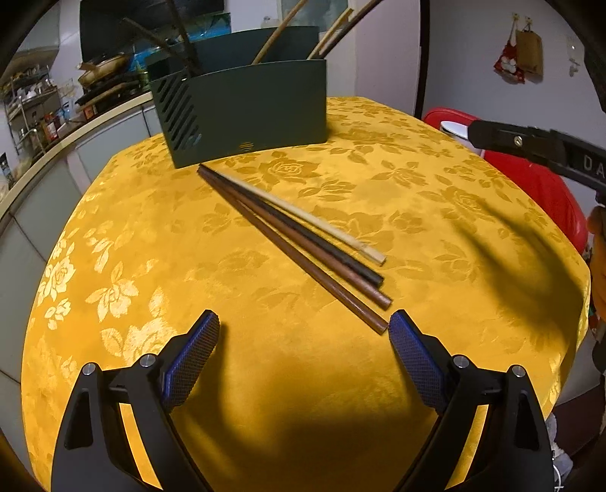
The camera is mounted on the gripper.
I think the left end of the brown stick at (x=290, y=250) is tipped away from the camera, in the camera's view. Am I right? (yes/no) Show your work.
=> Ends: left (x=196, y=169); right (x=384, y=330)
Axis, right to left (right, down, forward): [-0.66, -0.53, 0.53]
Result: yes
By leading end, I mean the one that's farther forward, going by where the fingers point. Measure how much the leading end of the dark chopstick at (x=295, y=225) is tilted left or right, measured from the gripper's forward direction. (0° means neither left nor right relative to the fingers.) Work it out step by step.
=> Ends: left (x=206, y=168); right (x=382, y=283)
Axis, right to left (right, down, forward): [-0.70, -0.50, 0.52]
Fingers: [-0.01, -0.24, 0.97]
Result: left by 48 degrees
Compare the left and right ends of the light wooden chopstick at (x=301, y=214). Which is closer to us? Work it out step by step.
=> Ends: left (x=216, y=171); right (x=385, y=260)
Axis, right to left (right, down, forward): [-0.75, -0.47, 0.47]
Result: right
